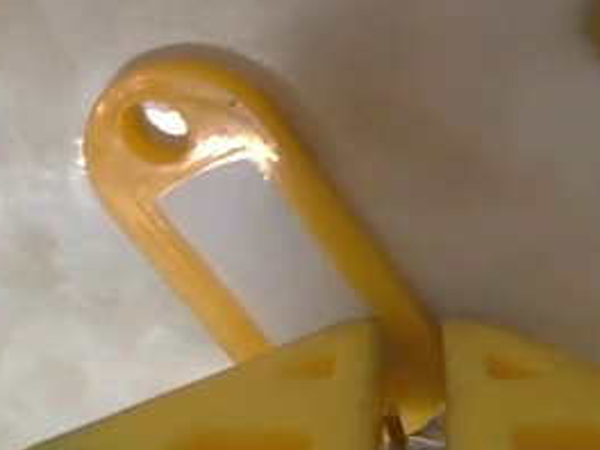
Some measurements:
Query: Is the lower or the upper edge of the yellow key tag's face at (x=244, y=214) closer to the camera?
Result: upper
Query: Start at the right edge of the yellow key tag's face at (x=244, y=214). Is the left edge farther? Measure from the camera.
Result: yes
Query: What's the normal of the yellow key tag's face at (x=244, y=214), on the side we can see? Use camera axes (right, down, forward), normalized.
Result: (-0.29, 0.58, -0.76)
